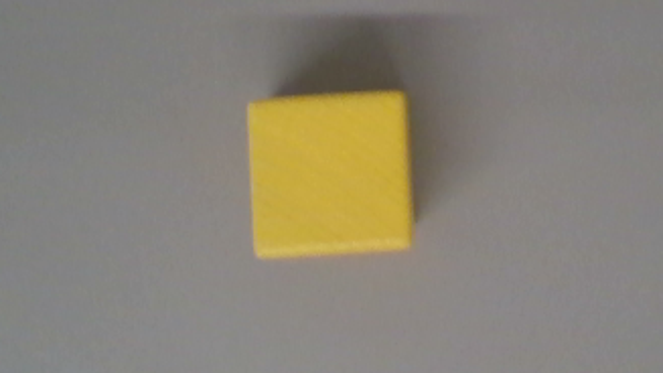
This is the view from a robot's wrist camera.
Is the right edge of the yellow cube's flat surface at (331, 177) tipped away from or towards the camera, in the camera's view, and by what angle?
towards the camera by 4 degrees
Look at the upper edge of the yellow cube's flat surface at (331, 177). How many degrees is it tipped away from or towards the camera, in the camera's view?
towards the camera by 2 degrees
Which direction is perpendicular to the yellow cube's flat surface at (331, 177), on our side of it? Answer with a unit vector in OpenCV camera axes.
[-0.07, 0.05, -1.00]
